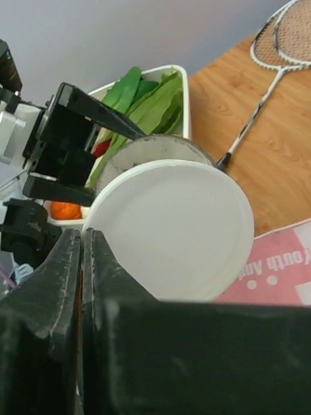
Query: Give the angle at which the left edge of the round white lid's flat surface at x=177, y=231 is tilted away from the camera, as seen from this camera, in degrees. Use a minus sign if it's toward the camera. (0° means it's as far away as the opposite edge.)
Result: -12
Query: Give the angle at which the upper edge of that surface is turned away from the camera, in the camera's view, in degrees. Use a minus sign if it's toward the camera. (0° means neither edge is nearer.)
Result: -18
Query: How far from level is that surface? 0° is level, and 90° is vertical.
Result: 59°
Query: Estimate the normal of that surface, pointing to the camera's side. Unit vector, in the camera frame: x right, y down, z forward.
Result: (0.14, 0.25, -0.96)
